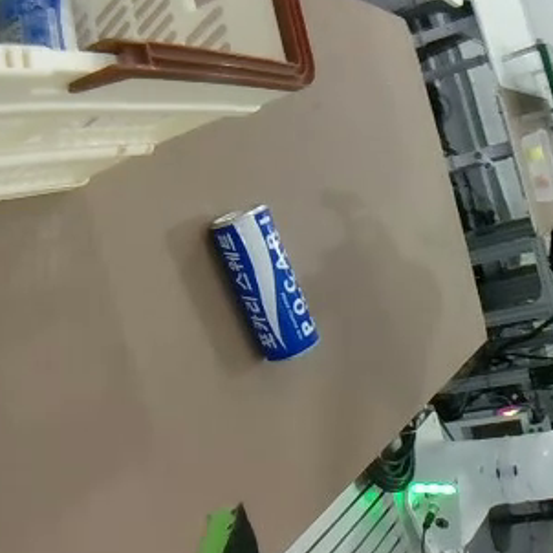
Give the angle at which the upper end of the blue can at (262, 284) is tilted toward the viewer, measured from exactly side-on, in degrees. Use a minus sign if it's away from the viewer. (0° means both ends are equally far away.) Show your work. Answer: Ends: upper (228, 213); lower (297, 354)
Axis, lower to upper (right, down, forward): (-0.43, -0.88, -0.20)
Result: 11
